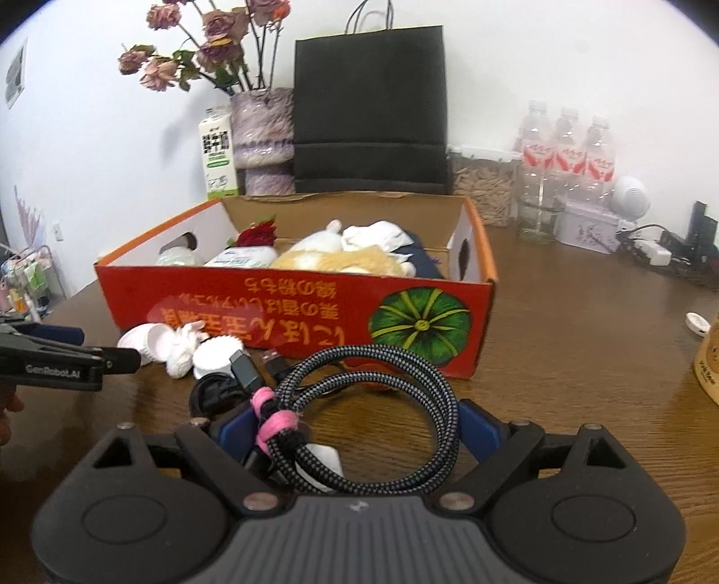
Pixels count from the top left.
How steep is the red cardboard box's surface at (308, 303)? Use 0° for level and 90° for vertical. 88 deg.
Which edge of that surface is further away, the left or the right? Left.
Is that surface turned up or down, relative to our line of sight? Down.
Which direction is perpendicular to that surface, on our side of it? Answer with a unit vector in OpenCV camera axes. x=-0.22, y=0.50, z=-0.84
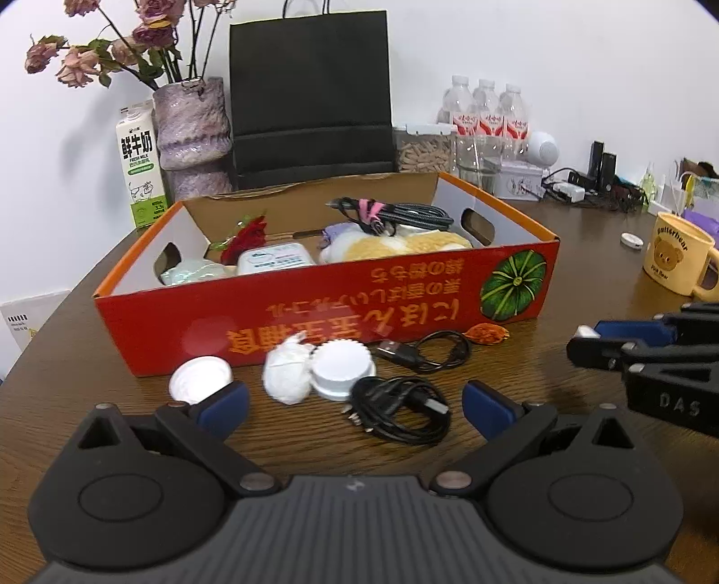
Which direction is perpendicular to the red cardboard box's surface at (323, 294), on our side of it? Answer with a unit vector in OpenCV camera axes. x=0.20, y=0.55, z=-0.81
